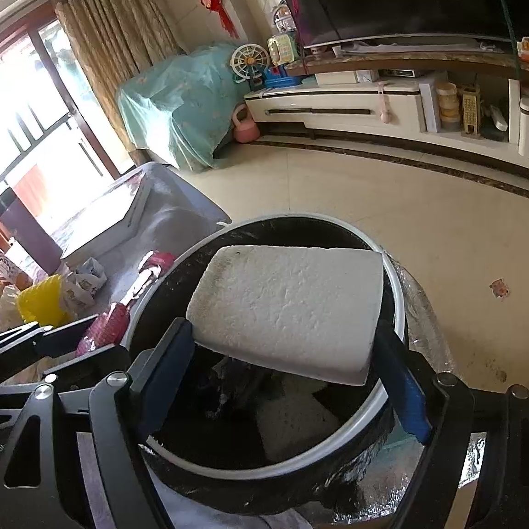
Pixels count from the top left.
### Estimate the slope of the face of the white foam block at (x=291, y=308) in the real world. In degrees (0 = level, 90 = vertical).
13 deg.

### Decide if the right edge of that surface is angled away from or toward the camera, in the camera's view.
Toward the camera.

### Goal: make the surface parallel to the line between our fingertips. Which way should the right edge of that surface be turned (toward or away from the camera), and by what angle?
Turn it 11 deg away from the camera.

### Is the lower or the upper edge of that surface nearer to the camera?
The lower edge.

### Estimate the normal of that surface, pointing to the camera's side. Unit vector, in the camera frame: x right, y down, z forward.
(-0.23, -0.55, -0.80)

